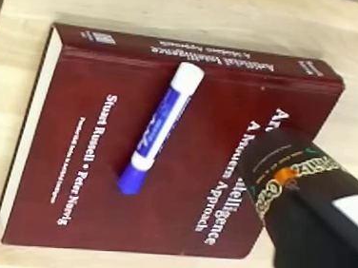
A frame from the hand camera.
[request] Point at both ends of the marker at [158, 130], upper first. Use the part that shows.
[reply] [195, 65] and [123, 192]
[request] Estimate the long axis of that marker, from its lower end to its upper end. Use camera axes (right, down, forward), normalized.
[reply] x=0.44, y=-0.78, z=-0.44
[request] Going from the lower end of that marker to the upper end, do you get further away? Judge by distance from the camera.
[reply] nope
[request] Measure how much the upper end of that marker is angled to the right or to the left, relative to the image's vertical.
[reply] to the right by 29°
